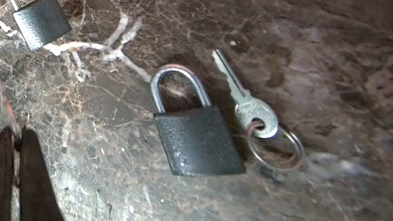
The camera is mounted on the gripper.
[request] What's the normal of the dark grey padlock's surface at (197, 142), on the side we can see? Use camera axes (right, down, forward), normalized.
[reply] x=-0.11, y=0.16, z=-0.98
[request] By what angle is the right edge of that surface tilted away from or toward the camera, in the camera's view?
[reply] 7 degrees toward the camera
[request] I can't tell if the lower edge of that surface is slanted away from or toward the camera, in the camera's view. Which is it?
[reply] Away from the camera
